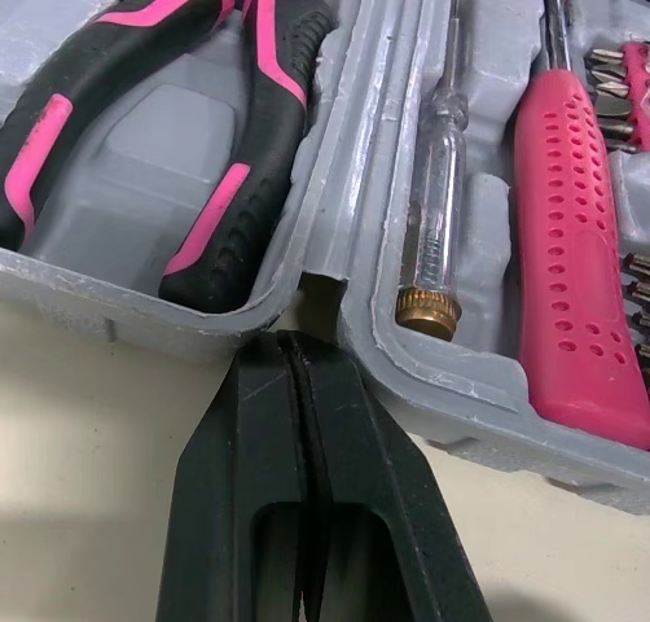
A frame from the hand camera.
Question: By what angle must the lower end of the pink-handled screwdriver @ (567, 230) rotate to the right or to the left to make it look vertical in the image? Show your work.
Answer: Ends: lower (590, 447); upper (542, 2)
Result: turn it 6° to the left

